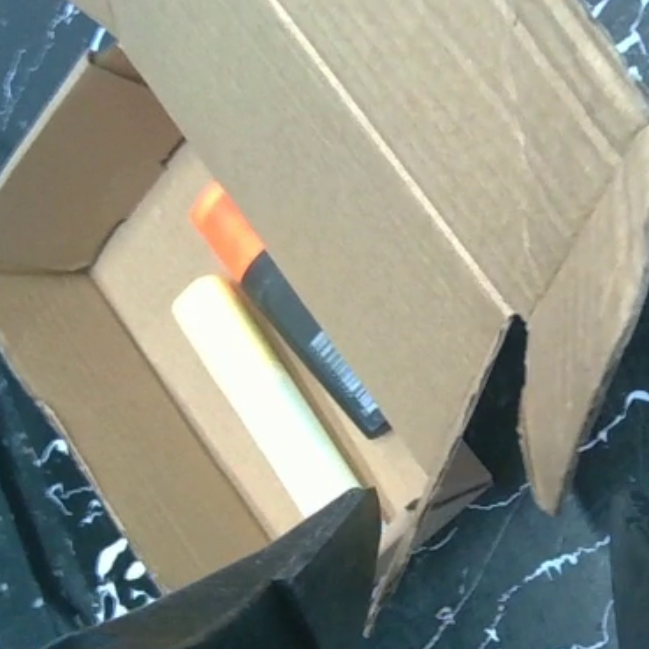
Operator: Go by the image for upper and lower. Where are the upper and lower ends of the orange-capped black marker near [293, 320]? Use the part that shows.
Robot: [196, 193] and [381, 434]
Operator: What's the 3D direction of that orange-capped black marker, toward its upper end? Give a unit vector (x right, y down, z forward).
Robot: x=-0.56, y=-0.75, z=0.35
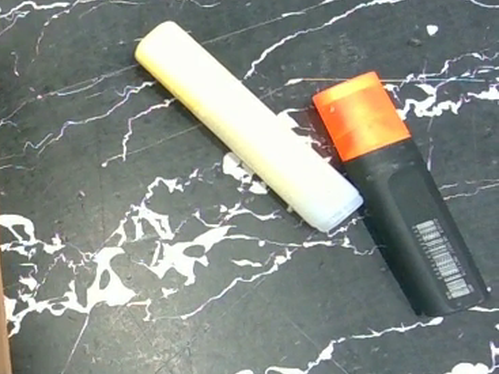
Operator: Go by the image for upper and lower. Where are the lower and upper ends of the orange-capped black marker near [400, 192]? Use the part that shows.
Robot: [459, 311] and [346, 81]
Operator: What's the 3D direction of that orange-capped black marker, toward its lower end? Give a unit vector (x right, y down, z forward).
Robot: x=0.37, y=0.93, z=-0.04
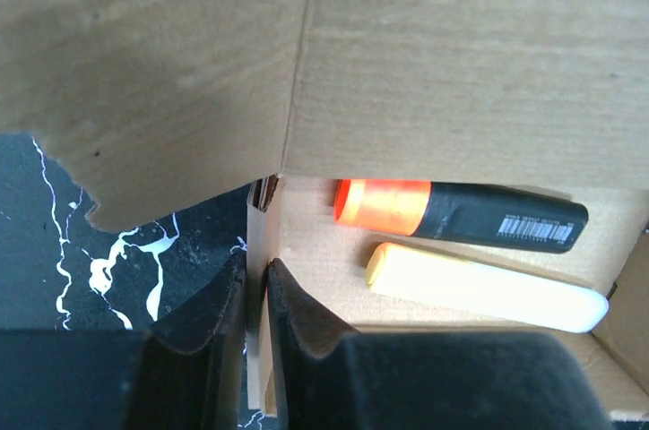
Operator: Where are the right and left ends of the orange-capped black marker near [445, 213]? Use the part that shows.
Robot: [585, 230] and [335, 199]
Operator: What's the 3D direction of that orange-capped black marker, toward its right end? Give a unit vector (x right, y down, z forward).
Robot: x=0.96, y=0.12, z=0.26
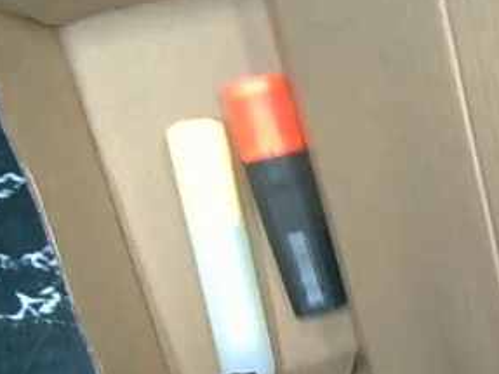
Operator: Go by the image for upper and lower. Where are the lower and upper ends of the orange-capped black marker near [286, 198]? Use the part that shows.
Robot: [324, 313] and [247, 77]
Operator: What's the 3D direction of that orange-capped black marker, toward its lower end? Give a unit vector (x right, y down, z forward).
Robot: x=0.29, y=0.96, z=0.02
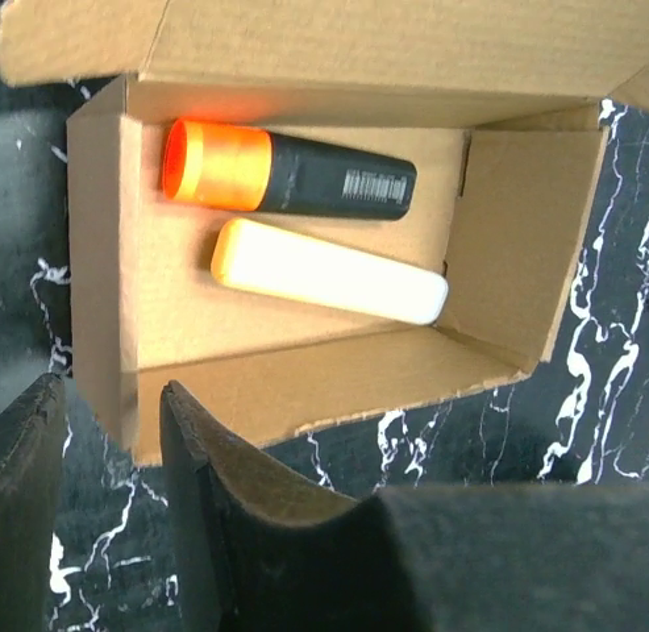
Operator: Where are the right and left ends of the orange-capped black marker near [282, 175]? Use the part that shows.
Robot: [411, 194] and [163, 158]
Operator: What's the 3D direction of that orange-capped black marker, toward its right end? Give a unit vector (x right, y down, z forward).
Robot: x=0.72, y=0.01, z=0.69
